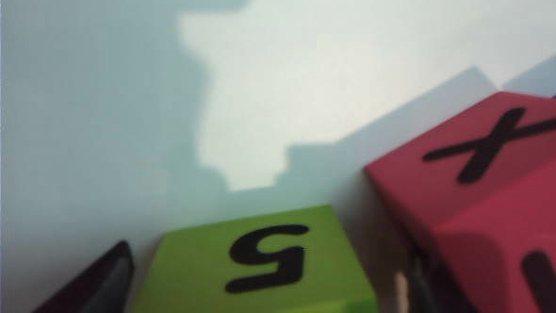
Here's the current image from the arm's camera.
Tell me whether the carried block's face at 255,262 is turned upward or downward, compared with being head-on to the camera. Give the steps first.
Normal (right, down, forward): [-0.11, -0.97, -0.23]
Result: Upward
